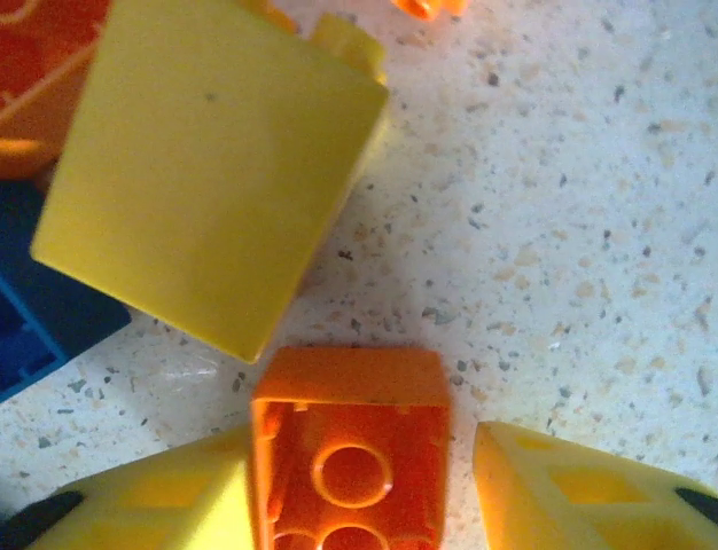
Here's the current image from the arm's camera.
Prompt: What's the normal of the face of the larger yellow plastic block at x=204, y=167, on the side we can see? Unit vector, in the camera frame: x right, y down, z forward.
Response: x=-0.06, y=0.24, z=-0.97

